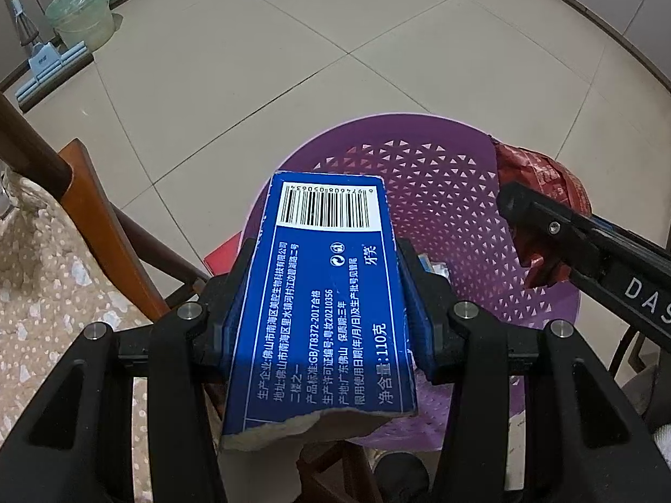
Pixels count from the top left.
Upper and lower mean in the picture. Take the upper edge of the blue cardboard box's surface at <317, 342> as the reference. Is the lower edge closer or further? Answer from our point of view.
closer
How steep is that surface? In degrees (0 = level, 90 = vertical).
28°
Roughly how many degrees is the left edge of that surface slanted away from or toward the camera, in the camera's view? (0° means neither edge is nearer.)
toward the camera by 3°
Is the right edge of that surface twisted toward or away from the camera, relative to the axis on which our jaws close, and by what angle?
away from the camera by 3°
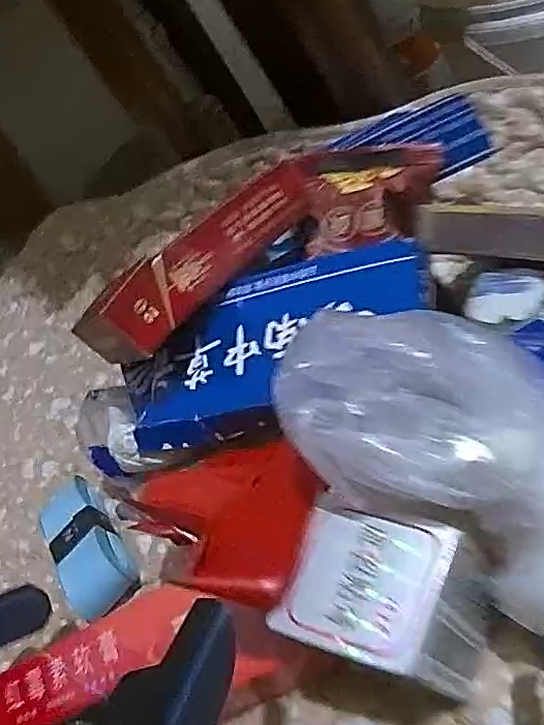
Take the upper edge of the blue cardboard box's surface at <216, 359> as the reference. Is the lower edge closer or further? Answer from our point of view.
closer
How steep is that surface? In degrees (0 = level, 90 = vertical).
16°
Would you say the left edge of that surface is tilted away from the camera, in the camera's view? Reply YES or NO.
YES
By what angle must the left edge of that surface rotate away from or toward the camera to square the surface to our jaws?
turn it toward the camera by 22°
